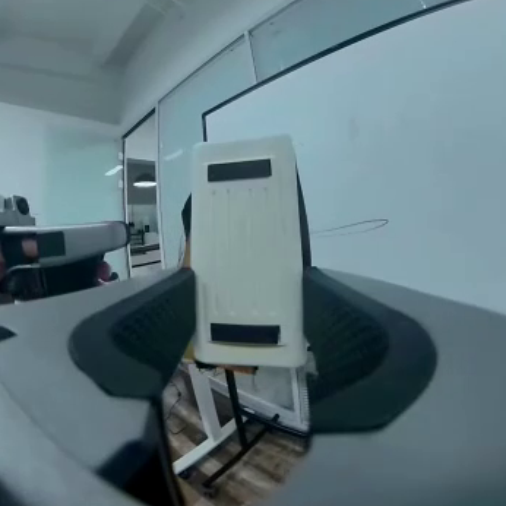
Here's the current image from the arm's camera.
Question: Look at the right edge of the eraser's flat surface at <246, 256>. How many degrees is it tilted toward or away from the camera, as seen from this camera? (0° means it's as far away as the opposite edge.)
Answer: 13 degrees toward the camera

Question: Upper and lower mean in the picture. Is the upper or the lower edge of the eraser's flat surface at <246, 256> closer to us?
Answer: The upper edge

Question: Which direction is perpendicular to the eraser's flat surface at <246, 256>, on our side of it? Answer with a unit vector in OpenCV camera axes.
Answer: (-0.19, 0.14, -0.97)

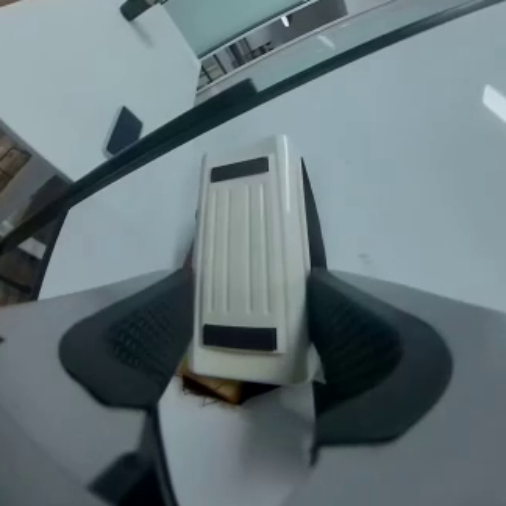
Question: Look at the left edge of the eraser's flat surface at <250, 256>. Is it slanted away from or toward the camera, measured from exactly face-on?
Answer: Away from the camera

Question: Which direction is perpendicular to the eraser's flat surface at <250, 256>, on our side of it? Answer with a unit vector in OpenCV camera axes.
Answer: (-0.29, -0.10, -0.95)

